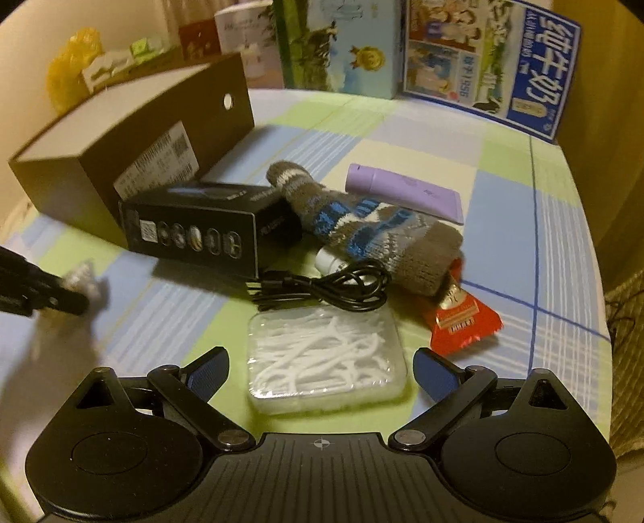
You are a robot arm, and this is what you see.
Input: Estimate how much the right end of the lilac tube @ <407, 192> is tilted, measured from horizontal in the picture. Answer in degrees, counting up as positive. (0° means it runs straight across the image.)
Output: -16
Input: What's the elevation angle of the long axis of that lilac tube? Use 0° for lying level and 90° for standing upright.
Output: 11°
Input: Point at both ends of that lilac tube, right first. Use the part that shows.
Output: <466, 211> and <346, 176>
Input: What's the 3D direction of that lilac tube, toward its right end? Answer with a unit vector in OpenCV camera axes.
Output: (0.97, 0.23, 0.00)
